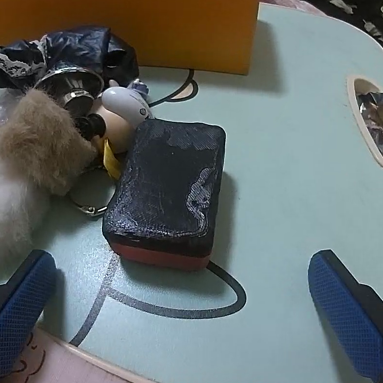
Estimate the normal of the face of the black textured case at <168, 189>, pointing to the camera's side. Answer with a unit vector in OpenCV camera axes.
[0.01, -0.55, -0.83]
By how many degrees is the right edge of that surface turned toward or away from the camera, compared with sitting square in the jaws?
toward the camera by 1 degree
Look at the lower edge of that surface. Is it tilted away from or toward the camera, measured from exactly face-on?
toward the camera
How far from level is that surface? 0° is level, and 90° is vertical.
3 degrees
